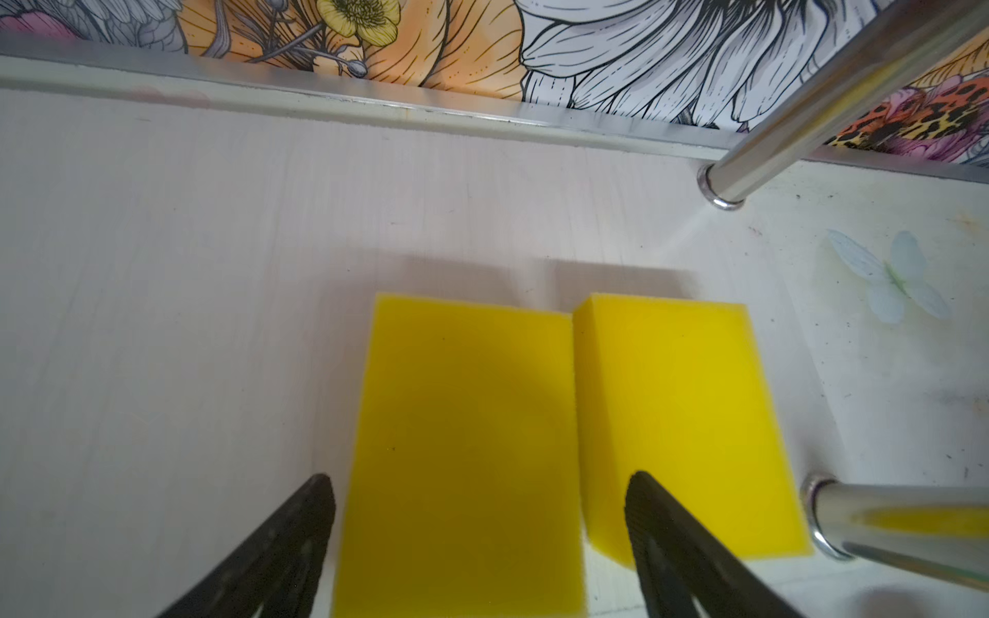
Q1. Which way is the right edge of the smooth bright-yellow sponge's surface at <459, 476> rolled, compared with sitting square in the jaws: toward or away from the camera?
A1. away from the camera

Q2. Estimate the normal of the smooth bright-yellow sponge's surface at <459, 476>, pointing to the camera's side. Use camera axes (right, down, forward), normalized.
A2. x=0.21, y=-0.32, z=-0.92

